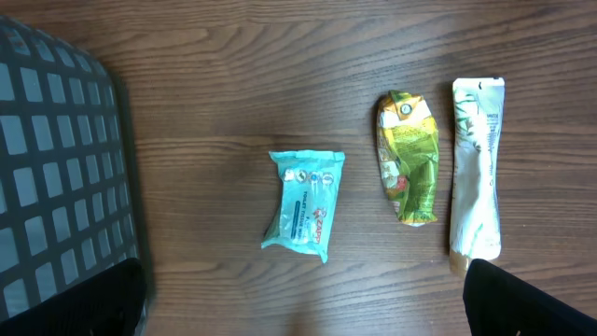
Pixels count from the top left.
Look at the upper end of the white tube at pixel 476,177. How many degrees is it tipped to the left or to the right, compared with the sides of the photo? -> 2° right
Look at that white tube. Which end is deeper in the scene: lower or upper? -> Lower
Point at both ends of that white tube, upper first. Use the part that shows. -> 479,76 and 472,277
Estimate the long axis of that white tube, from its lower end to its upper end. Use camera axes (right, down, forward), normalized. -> x=-0.06, y=-0.99, z=-0.15
